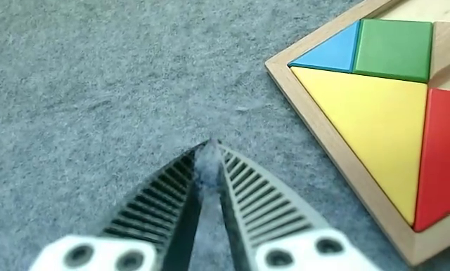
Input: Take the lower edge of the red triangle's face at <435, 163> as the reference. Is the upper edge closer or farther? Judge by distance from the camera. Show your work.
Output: Normal (right, down, forward): [-0.28, -0.30, -0.91]
Result: Farther.
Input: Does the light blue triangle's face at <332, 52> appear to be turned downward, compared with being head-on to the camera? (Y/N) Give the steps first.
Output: Normal (right, down, forward): [-0.30, -0.30, -0.91]
Result: N
